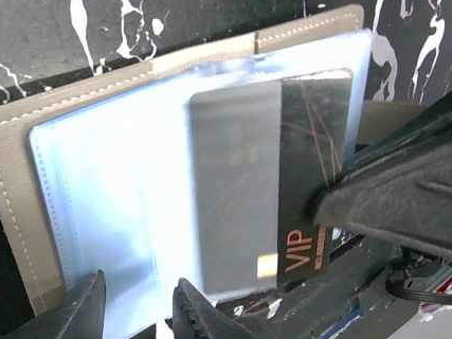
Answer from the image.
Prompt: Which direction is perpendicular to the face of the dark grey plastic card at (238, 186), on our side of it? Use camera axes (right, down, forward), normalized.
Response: [0.22, 0.41, -0.89]

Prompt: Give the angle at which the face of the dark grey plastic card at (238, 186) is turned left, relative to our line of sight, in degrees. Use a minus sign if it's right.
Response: -16

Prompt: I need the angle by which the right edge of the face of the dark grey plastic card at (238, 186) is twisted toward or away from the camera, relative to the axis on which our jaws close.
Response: Away by 3 degrees.

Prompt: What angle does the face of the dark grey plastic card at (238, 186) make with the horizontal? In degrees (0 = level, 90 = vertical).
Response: 30 degrees.

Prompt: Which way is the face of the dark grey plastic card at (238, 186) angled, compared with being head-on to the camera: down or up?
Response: Down.

